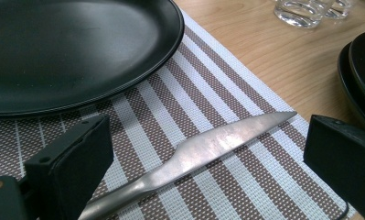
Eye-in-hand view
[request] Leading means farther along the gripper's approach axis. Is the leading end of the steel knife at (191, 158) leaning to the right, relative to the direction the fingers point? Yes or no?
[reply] yes
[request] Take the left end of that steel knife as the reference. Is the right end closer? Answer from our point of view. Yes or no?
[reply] no
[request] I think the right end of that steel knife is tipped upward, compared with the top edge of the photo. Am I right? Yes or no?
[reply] yes
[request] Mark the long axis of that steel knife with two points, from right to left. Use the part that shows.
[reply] (291, 105) and (79, 217)
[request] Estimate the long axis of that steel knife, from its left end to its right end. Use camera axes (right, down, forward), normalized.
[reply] [0.87, -0.36, 0.35]
